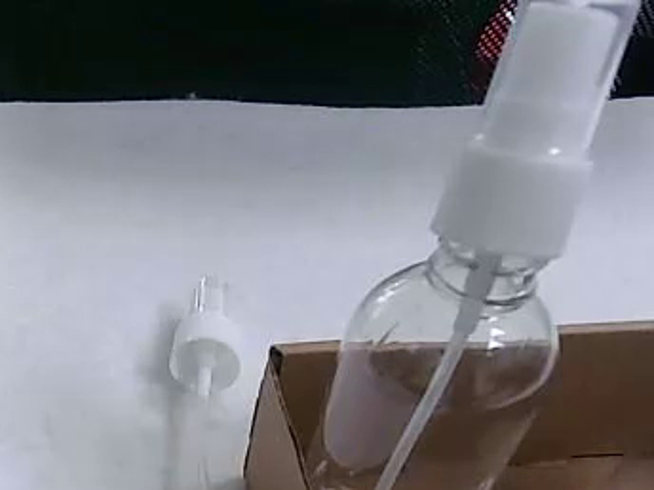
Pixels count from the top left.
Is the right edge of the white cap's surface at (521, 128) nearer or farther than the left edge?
Nearer.
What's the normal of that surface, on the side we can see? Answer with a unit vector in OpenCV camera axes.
[-0.73, 0.02, -0.68]
